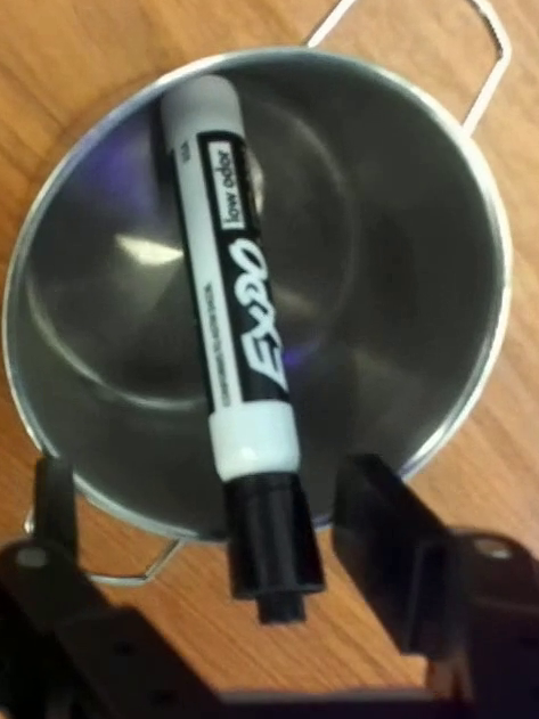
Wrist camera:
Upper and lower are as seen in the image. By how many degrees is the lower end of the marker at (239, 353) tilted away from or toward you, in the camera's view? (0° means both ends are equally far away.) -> toward by 21°
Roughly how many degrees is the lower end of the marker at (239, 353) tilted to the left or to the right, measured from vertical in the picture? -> right by 9°
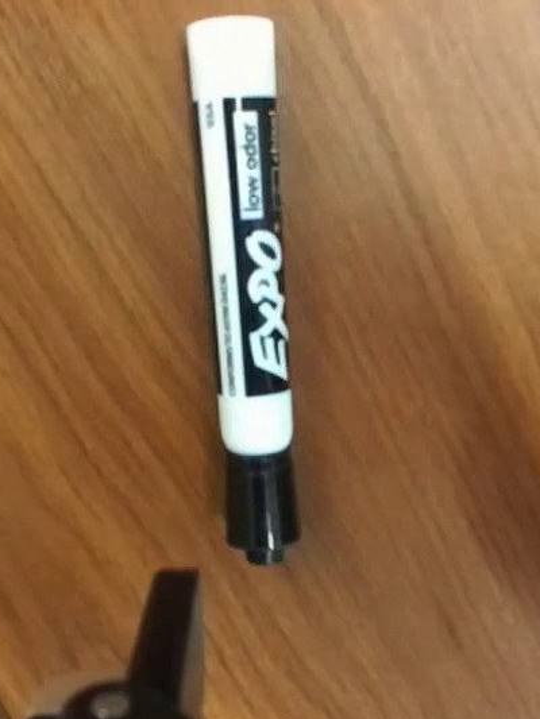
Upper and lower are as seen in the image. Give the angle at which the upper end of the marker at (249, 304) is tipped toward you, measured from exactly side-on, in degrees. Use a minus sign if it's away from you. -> 9
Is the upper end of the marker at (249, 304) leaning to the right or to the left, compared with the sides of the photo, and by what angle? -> left by 4°
